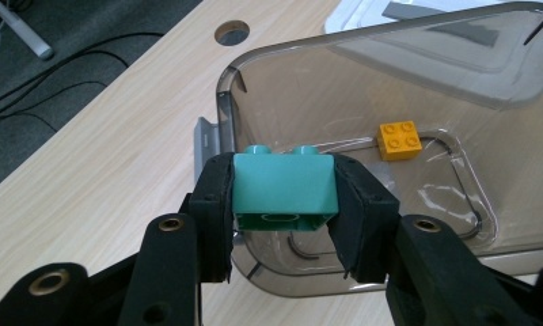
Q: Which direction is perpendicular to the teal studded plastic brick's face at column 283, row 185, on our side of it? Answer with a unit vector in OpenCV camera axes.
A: x=0.04, y=-0.35, z=-0.94
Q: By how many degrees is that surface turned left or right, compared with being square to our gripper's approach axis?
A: 1 degree left
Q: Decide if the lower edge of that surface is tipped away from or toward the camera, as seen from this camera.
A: Toward the camera
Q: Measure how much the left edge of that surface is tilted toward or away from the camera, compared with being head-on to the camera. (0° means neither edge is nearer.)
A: 5 degrees toward the camera
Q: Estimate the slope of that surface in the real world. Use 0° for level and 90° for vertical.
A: 9 degrees
